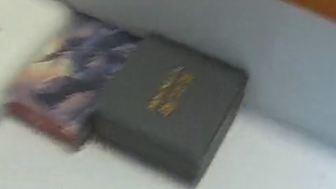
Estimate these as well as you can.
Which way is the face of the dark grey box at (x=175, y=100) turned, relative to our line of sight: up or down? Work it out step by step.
Normal (right, down, forward): (0.08, -0.58, -0.81)
Result: Up
